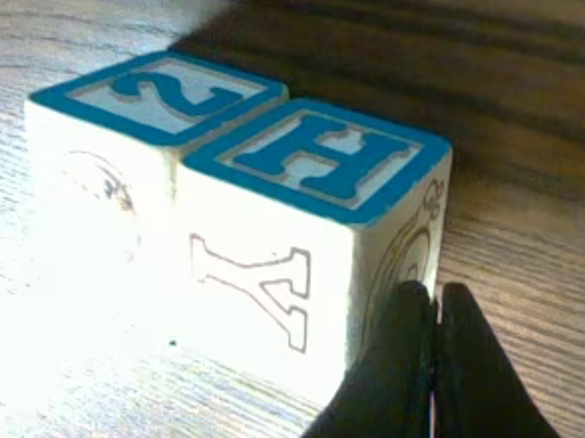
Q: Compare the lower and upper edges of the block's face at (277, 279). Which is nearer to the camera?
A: Upper.
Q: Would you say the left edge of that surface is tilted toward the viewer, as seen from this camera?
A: No.
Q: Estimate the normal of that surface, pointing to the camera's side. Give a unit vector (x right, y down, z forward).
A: x=-0.55, y=0.43, z=-0.72
